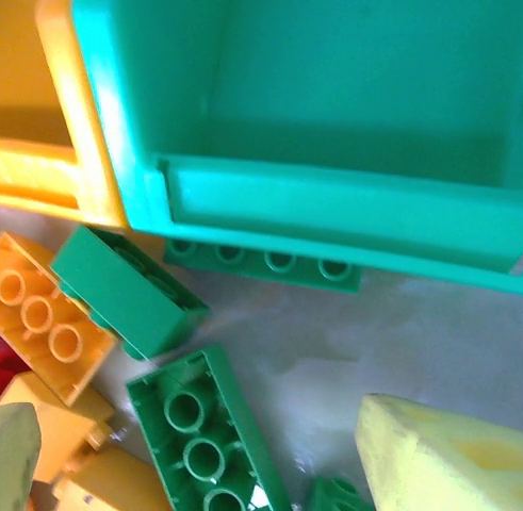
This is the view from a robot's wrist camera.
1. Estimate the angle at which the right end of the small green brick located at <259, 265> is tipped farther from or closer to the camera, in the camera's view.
Closer by 9°
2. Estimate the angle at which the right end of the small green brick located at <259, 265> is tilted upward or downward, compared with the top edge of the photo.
Down by 8°
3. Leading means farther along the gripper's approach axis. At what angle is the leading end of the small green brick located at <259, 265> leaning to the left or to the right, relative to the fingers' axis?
Left by 70°
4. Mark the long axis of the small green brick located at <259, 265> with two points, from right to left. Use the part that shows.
<360, 280> and <164, 250>
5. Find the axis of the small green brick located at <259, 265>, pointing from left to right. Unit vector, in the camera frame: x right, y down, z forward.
[0.98, 0.14, -0.15]
